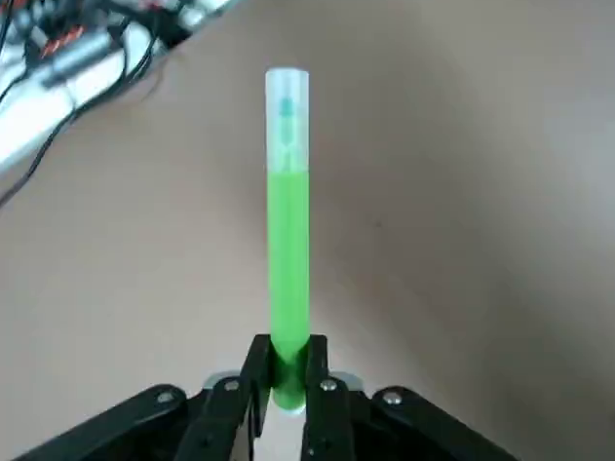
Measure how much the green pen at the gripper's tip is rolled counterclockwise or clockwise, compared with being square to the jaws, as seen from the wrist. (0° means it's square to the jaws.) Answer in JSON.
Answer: {"direction": "clockwise", "degrees": 1}
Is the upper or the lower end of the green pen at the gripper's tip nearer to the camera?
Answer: upper
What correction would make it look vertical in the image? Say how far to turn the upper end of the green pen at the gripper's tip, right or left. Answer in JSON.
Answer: {"turn": "none", "degrees": 0}
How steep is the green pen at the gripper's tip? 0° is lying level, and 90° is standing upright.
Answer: 11°
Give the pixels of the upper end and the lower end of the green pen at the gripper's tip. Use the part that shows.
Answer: (288, 68) and (289, 410)
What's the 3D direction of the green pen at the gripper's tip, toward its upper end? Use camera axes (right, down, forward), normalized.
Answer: [0.00, -0.99, -0.15]
